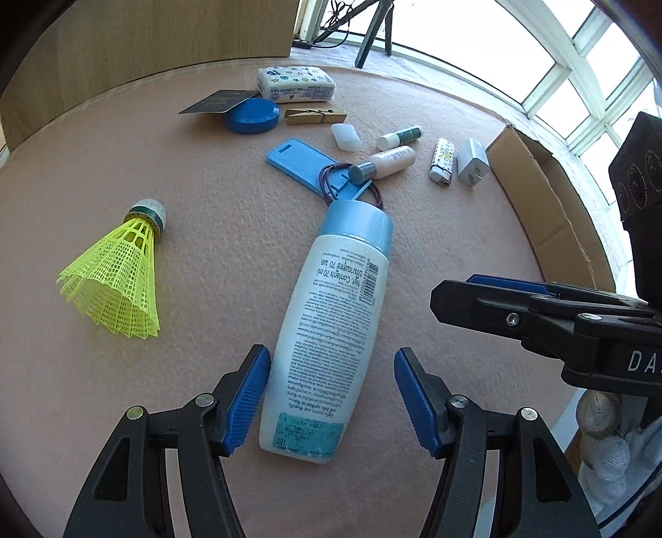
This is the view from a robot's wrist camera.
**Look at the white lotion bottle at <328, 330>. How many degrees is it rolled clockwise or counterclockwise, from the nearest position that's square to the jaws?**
clockwise by 17°

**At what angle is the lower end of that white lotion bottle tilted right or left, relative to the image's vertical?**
left by 15°

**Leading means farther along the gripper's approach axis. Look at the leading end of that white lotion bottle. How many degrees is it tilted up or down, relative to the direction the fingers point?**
up by 57°

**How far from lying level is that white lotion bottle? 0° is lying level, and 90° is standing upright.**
6°

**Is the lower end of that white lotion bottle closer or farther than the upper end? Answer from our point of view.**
closer

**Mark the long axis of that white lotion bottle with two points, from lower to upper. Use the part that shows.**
<294, 458> and <361, 201>

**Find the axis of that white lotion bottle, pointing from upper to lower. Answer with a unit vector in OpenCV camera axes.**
x=-0.25, y=0.90, z=-0.35

